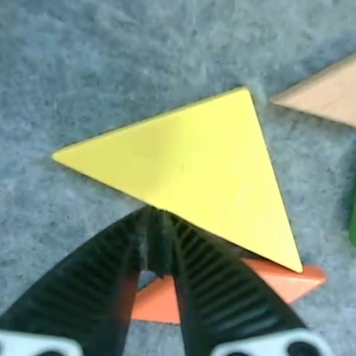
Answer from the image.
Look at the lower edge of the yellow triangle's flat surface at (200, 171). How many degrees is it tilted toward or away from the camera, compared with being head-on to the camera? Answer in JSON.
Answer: {"direction": "away", "degrees": 18}
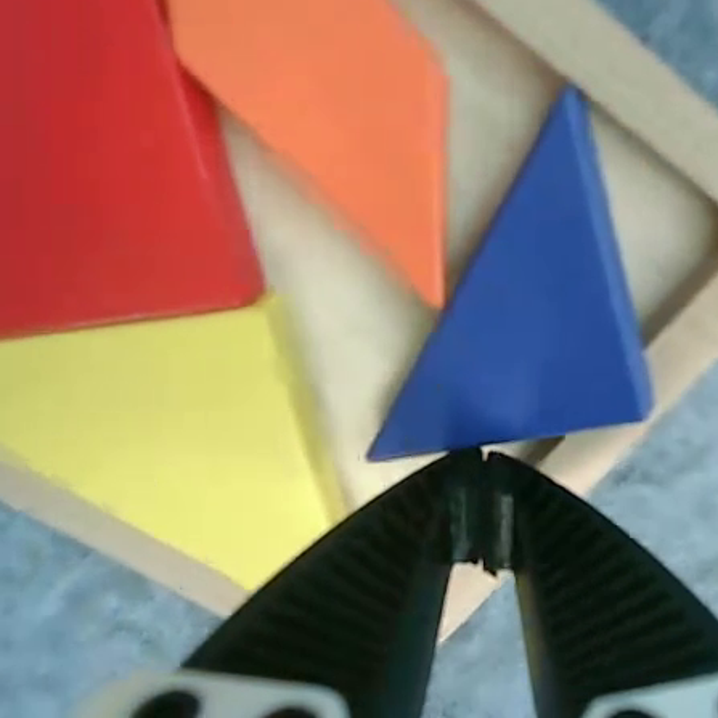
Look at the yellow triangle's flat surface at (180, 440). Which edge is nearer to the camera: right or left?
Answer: Right.
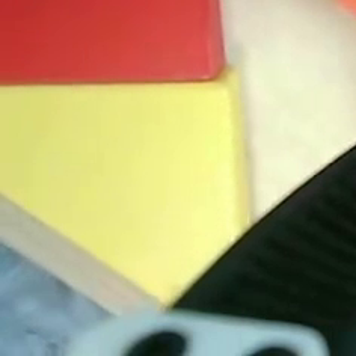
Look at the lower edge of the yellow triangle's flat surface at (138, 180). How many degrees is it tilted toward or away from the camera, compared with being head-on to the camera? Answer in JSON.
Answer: {"direction": "away", "degrees": 34}
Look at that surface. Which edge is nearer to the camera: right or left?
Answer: Right.
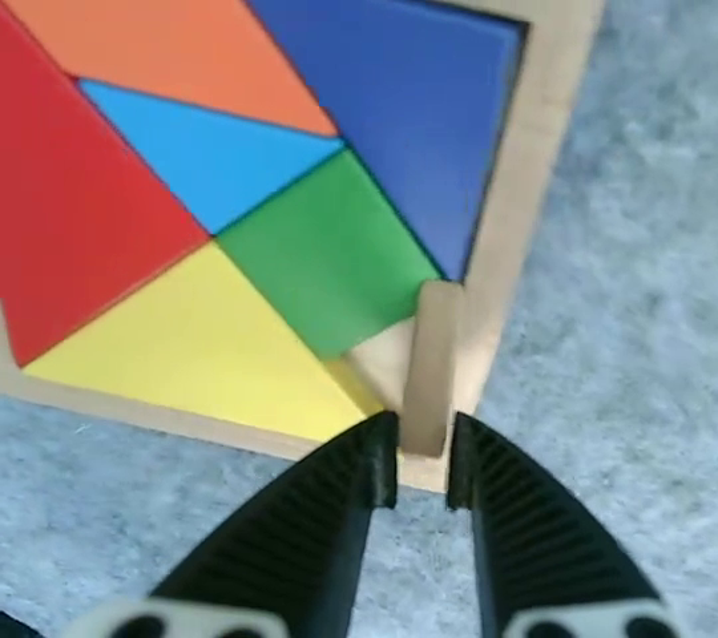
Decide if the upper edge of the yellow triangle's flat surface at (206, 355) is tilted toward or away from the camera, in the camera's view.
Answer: Toward.
